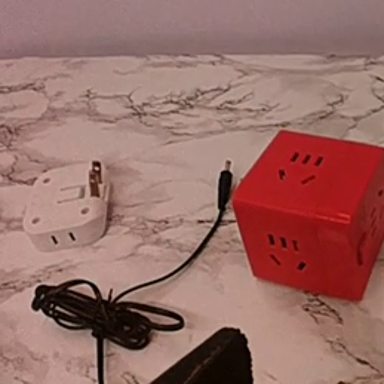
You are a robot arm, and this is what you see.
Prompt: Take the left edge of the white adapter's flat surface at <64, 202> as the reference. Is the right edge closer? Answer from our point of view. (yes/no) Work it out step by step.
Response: Normal (right, down, forward): (-0.23, -0.75, -0.61)
Result: Yes.

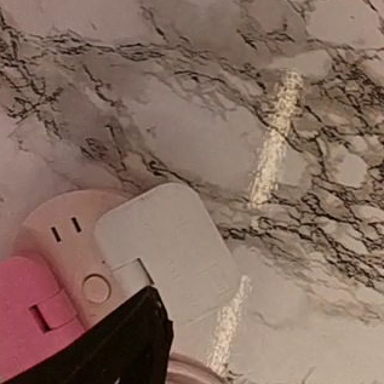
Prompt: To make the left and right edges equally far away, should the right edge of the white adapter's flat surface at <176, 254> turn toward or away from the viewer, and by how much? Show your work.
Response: Normal (right, down, forward): (0.03, 0.08, -1.00)
Result: 0 degrees.

